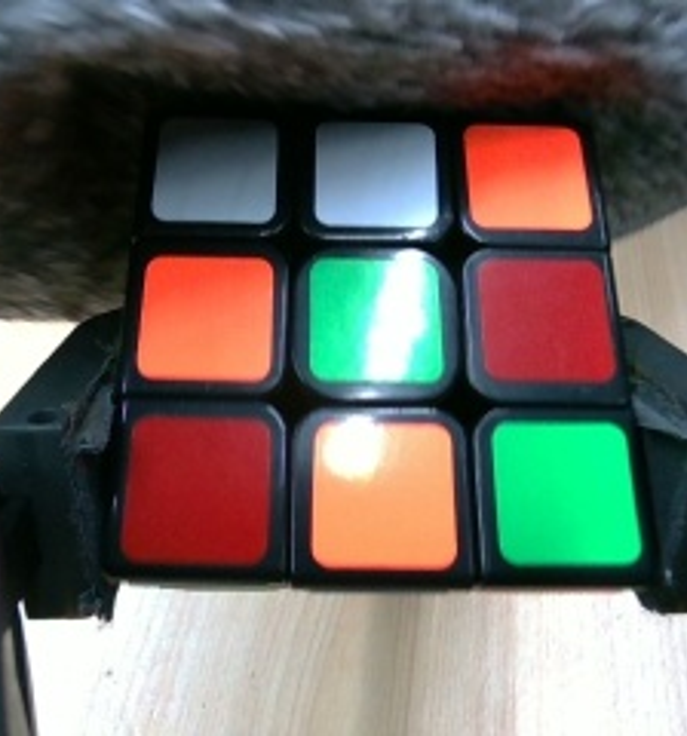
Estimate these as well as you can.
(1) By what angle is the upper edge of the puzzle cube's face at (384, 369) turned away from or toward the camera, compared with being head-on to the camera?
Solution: 16 deg away from the camera
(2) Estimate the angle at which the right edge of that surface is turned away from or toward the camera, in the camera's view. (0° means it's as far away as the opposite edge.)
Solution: 6 deg away from the camera
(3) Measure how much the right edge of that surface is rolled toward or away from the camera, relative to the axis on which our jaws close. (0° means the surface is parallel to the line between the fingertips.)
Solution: 0 deg
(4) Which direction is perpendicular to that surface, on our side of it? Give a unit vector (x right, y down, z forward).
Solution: (0.04, -0.28, -0.96)
